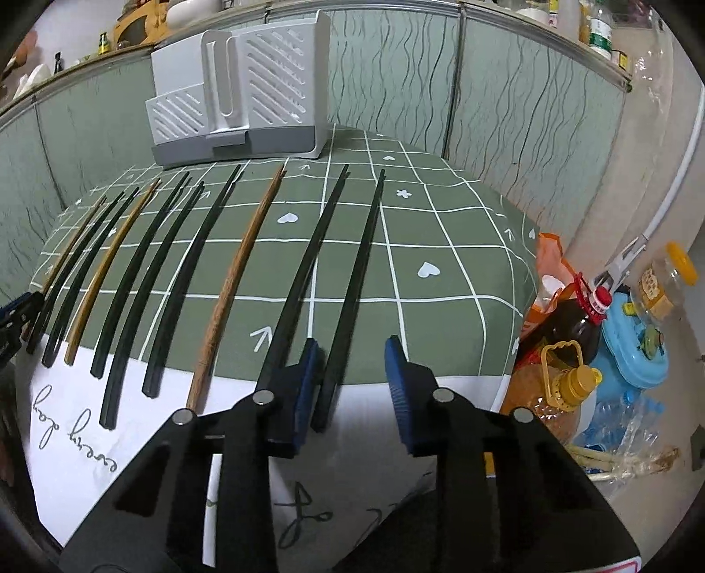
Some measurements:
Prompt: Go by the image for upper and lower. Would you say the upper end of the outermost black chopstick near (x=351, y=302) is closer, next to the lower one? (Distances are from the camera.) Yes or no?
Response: No

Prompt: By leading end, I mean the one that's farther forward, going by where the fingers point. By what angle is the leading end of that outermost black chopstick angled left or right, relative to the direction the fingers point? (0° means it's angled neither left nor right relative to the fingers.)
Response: 13 deg right

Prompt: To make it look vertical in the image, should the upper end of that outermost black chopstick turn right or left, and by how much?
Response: Turn it 14 deg left

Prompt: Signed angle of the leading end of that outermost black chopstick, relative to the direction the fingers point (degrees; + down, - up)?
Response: -32

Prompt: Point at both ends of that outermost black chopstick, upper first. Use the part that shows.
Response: (x=384, y=170) and (x=318, y=432)

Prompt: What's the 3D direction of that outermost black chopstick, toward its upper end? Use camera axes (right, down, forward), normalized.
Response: (0.19, -0.73, 0.66)

